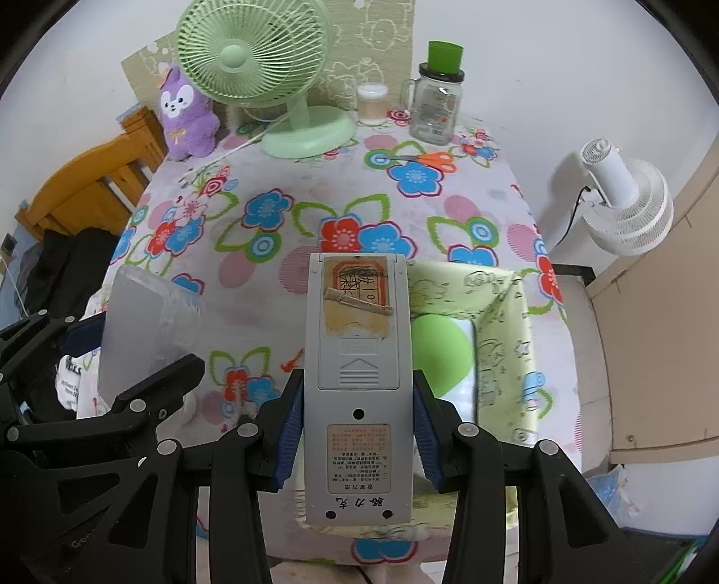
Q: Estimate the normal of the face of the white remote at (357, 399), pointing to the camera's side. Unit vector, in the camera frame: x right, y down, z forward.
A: (0.02, -0.37, -0.93)
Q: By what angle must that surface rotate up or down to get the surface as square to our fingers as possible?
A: turn it 33° down
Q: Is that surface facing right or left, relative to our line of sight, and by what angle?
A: 1° right
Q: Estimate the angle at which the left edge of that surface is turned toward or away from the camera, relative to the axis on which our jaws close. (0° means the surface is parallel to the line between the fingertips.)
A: 1° toward
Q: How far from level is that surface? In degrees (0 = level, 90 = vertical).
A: 6°
